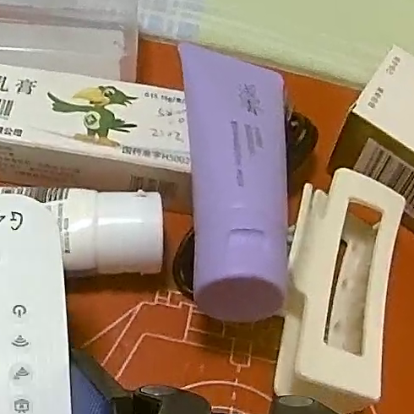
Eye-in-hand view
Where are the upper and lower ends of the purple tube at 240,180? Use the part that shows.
227,39 and 243,321
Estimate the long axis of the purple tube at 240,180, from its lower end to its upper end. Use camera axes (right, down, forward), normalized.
x=0.00, y=-0.75, z=0.66
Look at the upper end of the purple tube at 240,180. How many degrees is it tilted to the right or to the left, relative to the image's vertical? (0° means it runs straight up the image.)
3° left.
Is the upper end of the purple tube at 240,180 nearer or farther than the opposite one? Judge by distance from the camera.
Farther.
